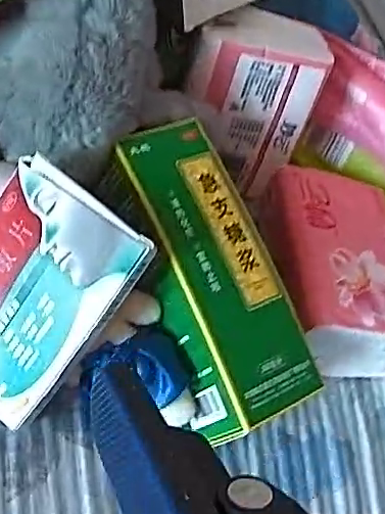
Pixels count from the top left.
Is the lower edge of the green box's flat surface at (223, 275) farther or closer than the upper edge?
Closer.
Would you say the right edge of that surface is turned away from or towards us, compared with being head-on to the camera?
Away.
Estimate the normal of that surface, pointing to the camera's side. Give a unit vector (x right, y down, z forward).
(0.40, -0.39, -0.83)
